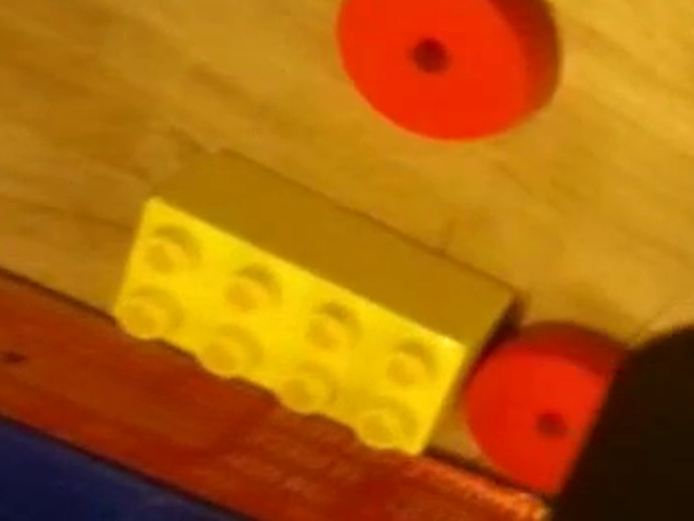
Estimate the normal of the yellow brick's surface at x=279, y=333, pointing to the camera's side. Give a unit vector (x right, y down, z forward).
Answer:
(-0.50, 0.47, -0.73)
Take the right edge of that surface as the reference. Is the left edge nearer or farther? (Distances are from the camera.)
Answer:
Farther
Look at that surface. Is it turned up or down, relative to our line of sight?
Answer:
Down
